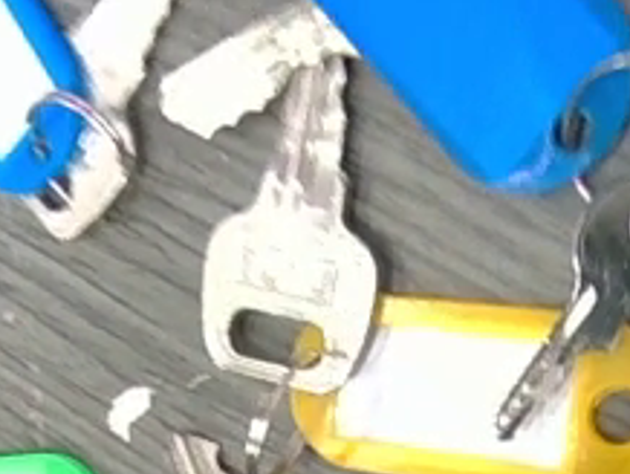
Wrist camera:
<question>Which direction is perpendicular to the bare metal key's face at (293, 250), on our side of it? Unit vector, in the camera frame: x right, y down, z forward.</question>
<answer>x=-0.46, y=-0.08, z=-0.88</answer>
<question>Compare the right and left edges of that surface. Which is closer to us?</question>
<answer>the right edge</answer>
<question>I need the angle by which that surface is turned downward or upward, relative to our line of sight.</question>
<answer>upward by 4 degrees</answer>
